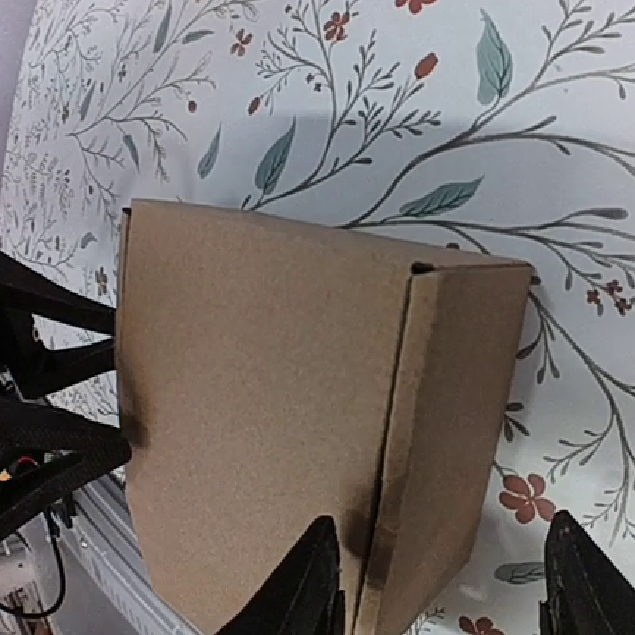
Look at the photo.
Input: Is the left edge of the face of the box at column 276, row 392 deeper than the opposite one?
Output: yes
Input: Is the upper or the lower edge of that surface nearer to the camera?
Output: upper
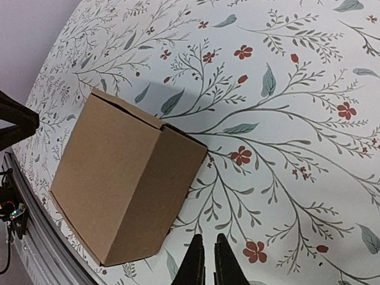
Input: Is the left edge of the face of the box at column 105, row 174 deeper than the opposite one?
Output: yes
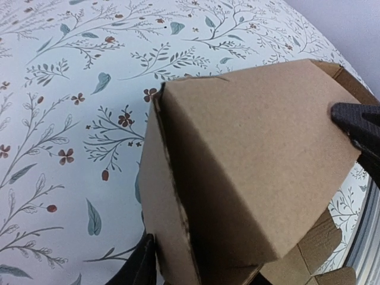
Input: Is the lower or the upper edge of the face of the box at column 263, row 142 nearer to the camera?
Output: lower
